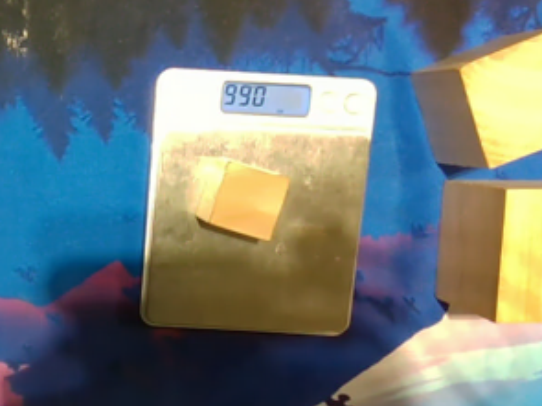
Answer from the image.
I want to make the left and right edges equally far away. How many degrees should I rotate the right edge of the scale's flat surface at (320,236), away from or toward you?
turn it toward me by 19 deg
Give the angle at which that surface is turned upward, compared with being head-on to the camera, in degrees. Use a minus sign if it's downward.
-8
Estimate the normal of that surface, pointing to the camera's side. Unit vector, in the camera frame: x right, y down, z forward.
(0.27, 0.09, -0.96)
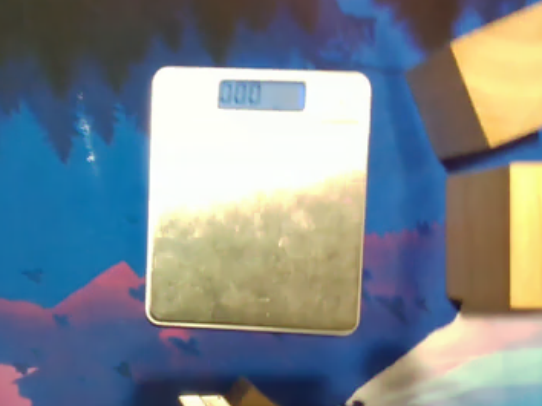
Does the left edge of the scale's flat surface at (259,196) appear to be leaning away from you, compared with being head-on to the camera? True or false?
false
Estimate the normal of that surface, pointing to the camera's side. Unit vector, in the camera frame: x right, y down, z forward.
(0.22, -0.04, -0.97)
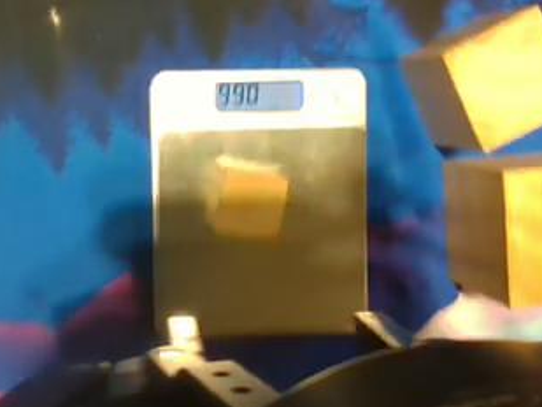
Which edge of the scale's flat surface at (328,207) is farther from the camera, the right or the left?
right
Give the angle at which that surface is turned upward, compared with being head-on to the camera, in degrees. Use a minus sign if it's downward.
-8
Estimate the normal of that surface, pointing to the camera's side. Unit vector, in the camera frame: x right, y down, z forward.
(0.24, 0.12, -0.96)
